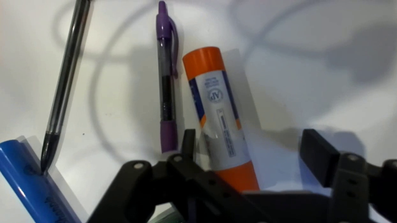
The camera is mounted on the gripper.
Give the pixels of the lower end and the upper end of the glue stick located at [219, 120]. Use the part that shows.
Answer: [240, 194] and [200, 48]
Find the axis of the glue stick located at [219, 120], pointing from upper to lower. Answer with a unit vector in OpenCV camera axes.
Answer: (0.26, 0.96, -0.09)
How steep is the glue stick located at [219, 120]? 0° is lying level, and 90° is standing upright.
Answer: 1 deg.
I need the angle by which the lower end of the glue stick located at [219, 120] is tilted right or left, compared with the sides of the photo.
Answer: 15 deg right.
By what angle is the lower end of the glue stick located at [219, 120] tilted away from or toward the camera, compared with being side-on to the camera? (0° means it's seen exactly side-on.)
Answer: 2 deg toward.
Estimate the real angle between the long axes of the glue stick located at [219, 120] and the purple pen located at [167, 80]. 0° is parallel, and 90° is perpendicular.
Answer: 14 deg.
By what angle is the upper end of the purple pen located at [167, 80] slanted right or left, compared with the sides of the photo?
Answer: 1 deg left.
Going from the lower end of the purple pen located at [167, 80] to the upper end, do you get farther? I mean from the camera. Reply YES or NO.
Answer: YES
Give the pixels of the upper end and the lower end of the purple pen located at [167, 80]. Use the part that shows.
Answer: [166, 1] and [168, 152]
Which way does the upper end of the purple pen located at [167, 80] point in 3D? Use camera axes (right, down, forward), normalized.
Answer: (-0.02, -0.99, 0.11)
